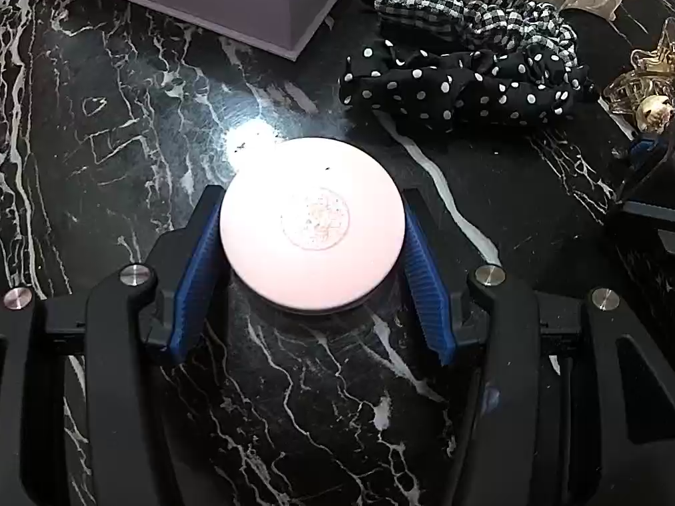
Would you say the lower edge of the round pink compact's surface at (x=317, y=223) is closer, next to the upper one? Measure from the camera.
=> Yep.
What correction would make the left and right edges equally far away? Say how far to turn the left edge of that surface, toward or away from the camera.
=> Turn it away from the camera by 2 degrees.
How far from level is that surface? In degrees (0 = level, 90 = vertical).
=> 1 degree.
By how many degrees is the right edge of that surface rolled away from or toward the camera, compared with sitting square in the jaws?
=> 0 degrees.
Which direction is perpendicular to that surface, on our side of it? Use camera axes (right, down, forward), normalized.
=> [0.09, -0.23, -0.97]
